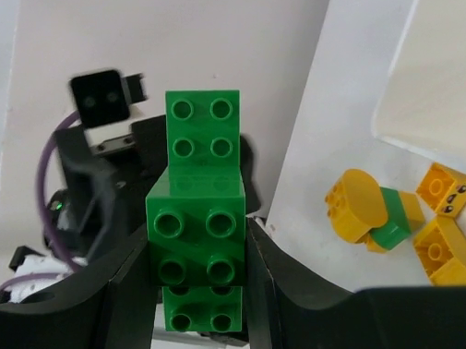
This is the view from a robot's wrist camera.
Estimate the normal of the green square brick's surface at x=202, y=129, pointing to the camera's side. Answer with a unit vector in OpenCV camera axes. [0.06, 0.09, -0.99]
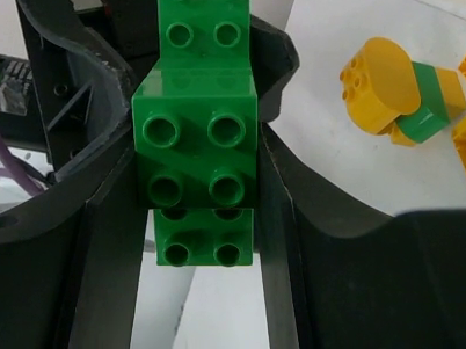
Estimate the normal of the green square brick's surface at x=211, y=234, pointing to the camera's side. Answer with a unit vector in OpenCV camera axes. [0.02, 0.45, -0.89]
